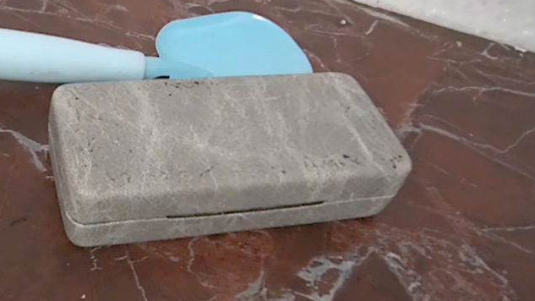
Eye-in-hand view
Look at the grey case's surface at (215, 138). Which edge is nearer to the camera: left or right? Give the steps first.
Normal (right, down, forward): [0.32, -0.67, -0.66]
Result: the left edge
